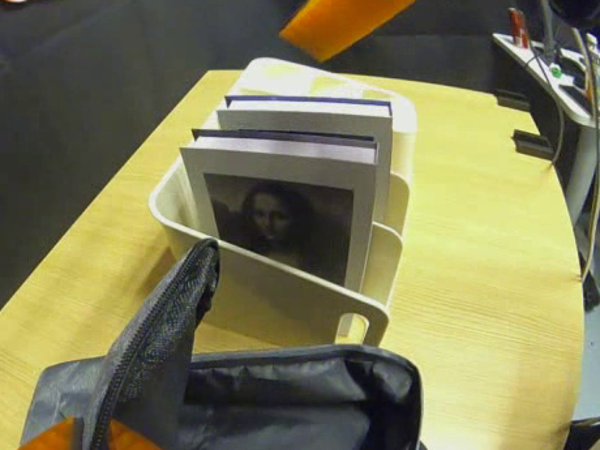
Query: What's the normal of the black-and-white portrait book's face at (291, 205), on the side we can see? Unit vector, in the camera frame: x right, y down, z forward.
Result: [-0.29, 0.65, -0.70]
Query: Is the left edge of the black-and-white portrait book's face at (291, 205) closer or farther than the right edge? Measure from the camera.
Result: farther
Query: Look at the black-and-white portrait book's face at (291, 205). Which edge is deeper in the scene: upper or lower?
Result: the lower edge
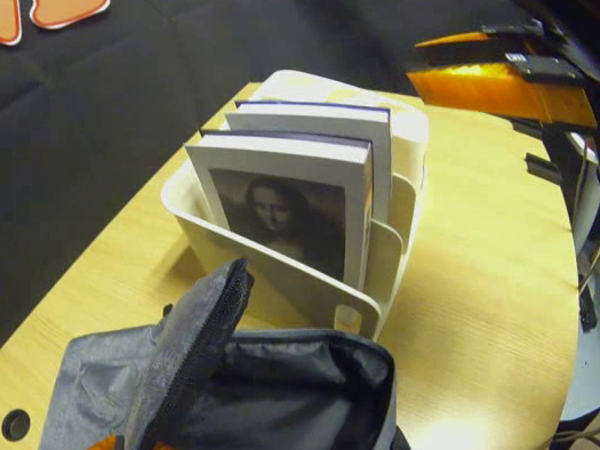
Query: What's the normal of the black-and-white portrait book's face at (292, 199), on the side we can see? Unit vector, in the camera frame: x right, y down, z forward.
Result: [-0.39, 0.64, -0.66]
